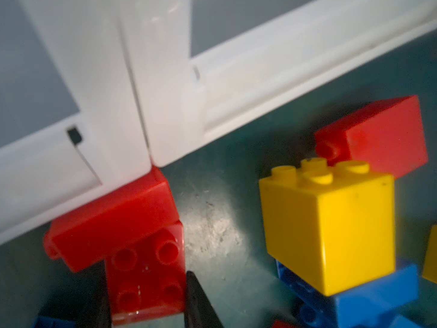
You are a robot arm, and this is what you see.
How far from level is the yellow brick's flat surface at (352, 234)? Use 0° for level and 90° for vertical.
4 deg

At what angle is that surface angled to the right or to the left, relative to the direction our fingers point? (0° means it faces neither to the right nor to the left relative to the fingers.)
to the right by 7 deg

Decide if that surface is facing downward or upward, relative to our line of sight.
downward

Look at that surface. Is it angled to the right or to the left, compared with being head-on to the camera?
to the right

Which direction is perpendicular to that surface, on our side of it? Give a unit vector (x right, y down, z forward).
x=0.45, y=0.10, z=-0.89

